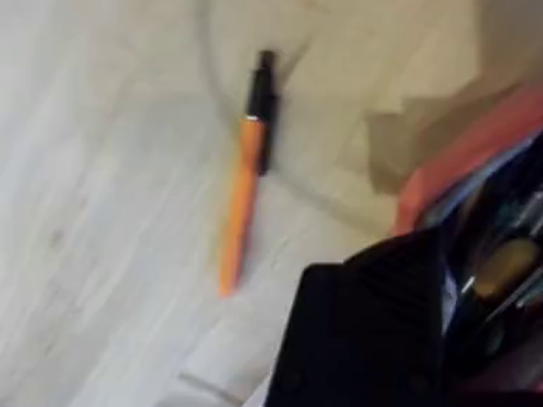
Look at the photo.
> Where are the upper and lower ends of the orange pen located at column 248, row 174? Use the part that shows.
column 274, row 52 and column 222, row 296
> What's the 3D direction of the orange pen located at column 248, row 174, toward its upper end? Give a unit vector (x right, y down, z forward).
(0.20, -0.86, -0.47)
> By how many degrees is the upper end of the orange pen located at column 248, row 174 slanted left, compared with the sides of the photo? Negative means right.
-12
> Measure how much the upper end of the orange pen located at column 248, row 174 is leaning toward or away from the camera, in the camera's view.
Toward by 27°.
